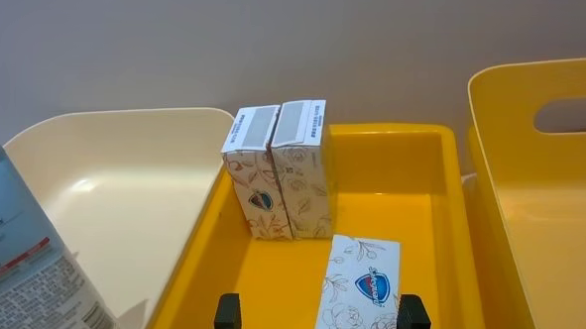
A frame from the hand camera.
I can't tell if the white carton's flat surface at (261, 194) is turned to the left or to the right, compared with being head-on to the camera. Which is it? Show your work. Normal (right, down, forward): x=-0.14, y=0.62, z=-0.77
Result: Left.
